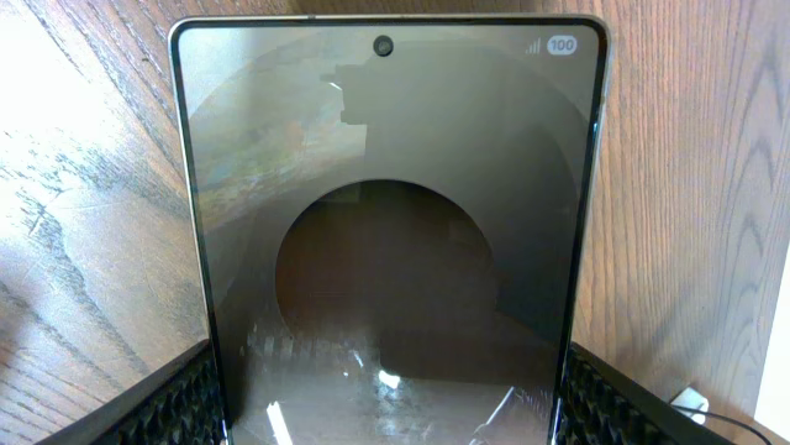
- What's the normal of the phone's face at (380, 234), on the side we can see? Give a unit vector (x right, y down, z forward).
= [-0.03, 0.28, -0.96]
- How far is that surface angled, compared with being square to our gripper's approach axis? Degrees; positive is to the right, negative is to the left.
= -1
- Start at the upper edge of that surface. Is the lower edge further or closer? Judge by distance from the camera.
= Further.
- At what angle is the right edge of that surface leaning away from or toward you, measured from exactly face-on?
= 4 deg toward.
